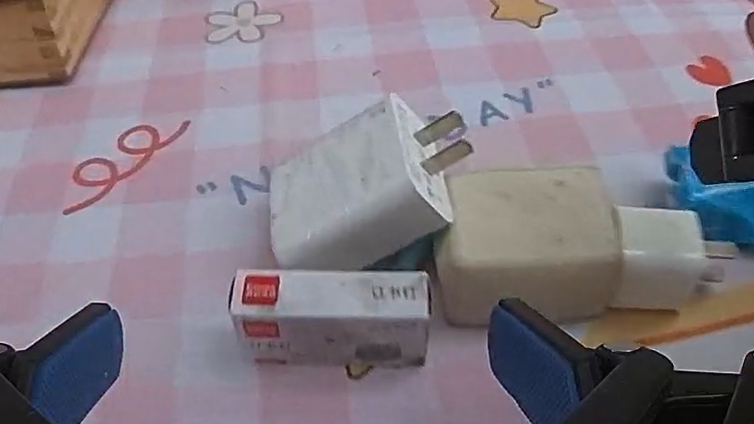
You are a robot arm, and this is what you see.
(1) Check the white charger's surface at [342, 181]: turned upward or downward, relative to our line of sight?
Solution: up
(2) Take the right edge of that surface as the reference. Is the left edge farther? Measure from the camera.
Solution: yes
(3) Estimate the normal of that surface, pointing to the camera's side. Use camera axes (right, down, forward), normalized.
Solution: x=-0.54, y=-0.45, z=-0.71
